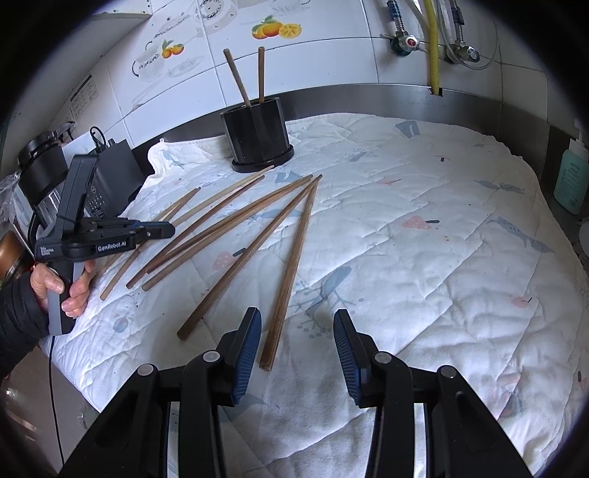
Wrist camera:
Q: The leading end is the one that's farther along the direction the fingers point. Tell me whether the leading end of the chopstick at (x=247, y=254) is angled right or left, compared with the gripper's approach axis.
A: Right.
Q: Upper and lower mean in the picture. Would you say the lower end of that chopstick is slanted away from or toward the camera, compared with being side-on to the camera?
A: Toward the camera.
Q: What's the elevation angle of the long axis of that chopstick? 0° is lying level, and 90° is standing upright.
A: 0 degrees.
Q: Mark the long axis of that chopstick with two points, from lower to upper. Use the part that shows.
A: (x=179, y=337) and (x=321, y=174)
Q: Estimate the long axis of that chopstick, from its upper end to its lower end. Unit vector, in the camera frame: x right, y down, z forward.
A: (-0.48, 0.63, -0.60)
